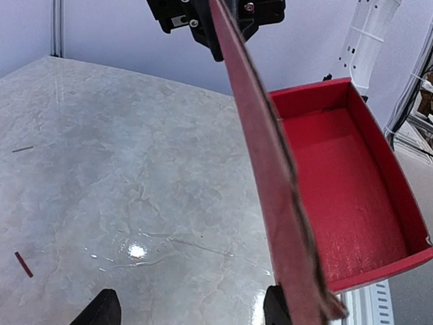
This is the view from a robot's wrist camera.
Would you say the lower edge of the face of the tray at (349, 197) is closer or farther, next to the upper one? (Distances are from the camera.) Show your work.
Normal (right, down, forward): [-0.22, -0.55, -0.81]
Result: Closer
